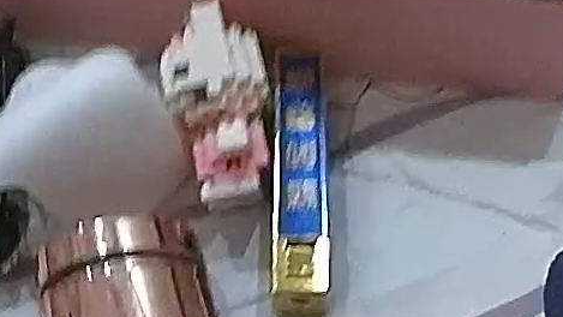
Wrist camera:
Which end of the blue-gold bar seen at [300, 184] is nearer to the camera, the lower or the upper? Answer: the lower end
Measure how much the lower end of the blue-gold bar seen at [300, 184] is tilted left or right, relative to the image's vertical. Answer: 0 deg
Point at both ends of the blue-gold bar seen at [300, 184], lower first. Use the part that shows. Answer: [299, 315] and [299, 52]
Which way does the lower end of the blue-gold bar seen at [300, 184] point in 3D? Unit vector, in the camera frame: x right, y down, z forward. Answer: x=-0.01, y=0.88, z=-0.47
